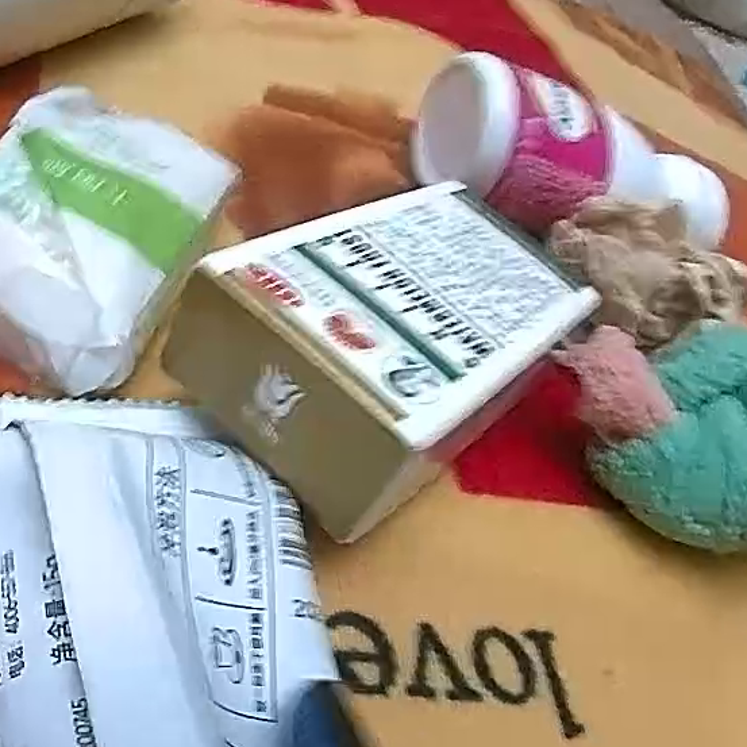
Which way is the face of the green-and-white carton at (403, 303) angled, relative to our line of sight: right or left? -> right
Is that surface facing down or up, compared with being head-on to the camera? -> up
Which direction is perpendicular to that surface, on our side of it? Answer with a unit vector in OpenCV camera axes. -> [0.45, -0.68, -0.58]
